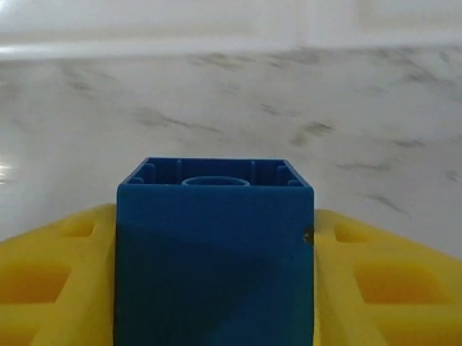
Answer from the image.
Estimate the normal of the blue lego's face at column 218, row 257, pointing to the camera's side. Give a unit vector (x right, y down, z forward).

x=0.03, y=0.13, z=-0.99

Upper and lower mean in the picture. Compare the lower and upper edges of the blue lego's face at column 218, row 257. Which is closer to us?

upper

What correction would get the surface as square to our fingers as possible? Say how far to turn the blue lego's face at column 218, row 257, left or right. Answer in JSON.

{"turn": "none", "degrees": 0}

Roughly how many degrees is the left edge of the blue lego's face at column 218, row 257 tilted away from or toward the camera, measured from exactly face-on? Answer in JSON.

{"direction": "none", "degrees": 0}

